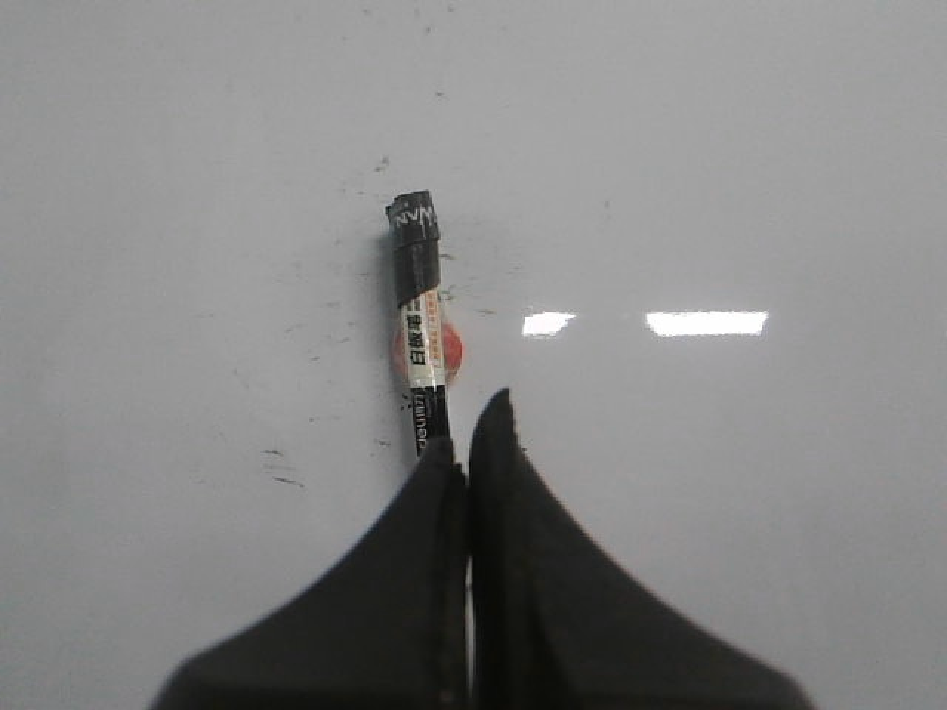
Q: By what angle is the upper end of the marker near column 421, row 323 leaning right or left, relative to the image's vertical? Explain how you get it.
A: Ends: upper column 411, row 192; lower column 432, row 453
Result: 5° left.
